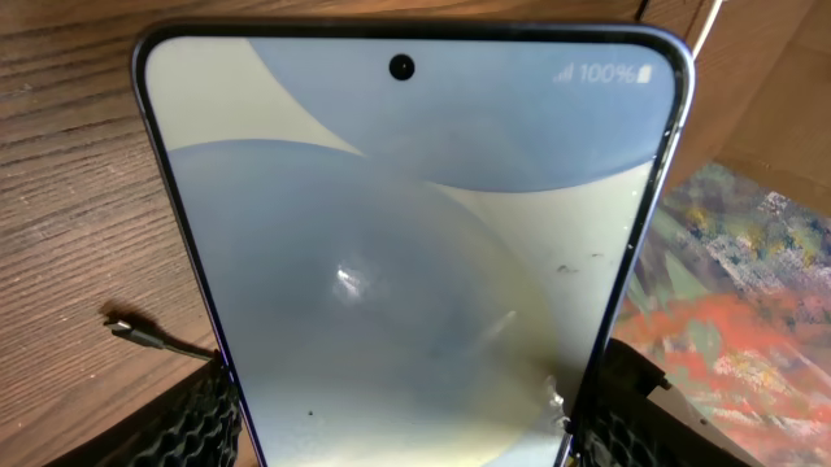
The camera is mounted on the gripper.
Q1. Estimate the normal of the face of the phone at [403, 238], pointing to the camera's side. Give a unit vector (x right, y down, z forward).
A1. [0.00, 0.46, -0.89]

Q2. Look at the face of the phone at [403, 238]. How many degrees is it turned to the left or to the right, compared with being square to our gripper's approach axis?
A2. 0°

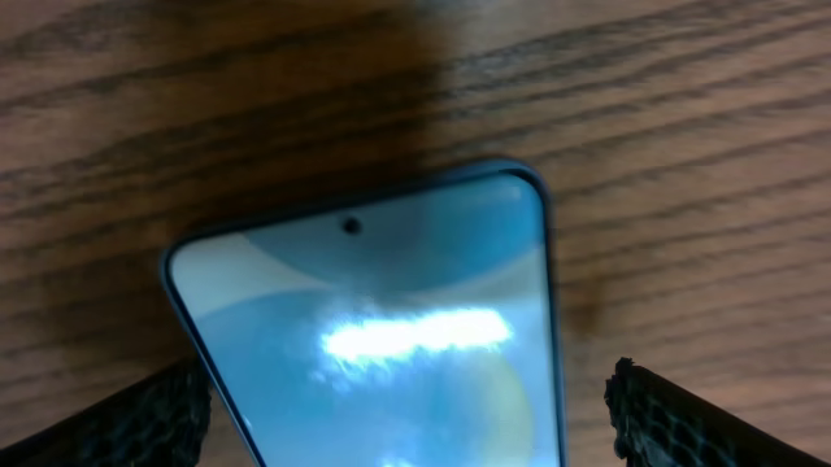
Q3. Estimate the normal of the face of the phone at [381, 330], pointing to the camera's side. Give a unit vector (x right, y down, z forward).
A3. [0.07, 0.36, -0.93]

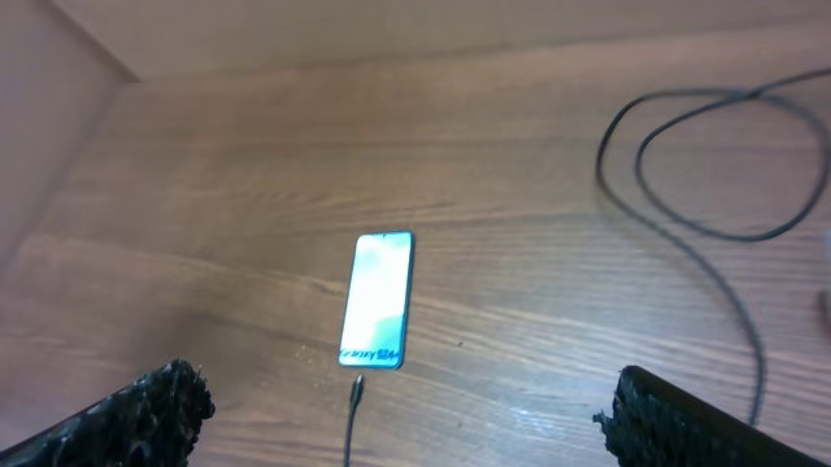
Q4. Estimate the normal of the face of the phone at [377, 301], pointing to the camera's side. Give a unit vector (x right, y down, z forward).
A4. [-0.37, -0.42, -0.83]

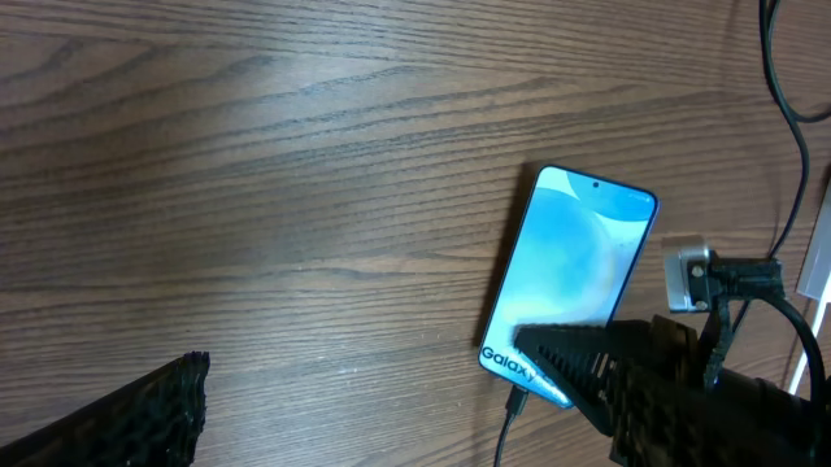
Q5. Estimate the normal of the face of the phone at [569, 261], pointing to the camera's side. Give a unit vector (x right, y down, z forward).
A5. [-0.21, 0.16, -0.96]

